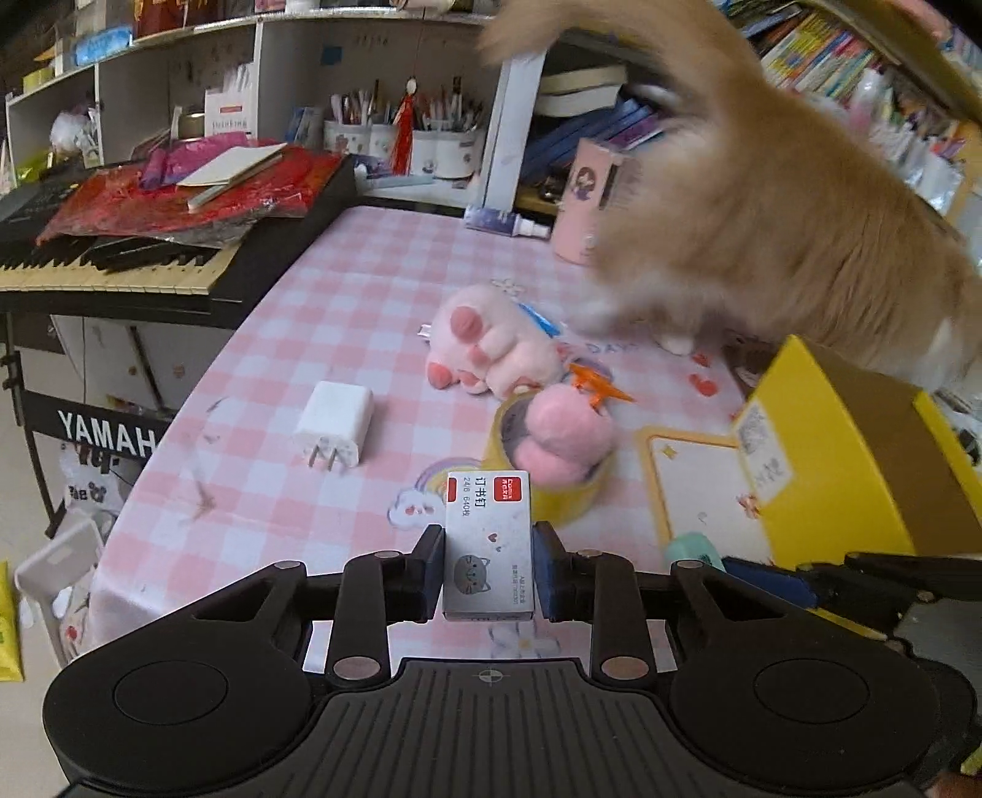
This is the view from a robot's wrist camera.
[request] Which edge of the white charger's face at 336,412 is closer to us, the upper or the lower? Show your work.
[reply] Normal (right, down, forward): [0.14, -0.71, -0.69]
Result: lower
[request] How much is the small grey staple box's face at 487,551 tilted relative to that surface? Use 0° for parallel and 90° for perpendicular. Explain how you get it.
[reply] Normal (right, down, forward): [-0.04, -0.62, -0.79]
Other normal: [0.14, -0.71, -0.69]
Result: 13°
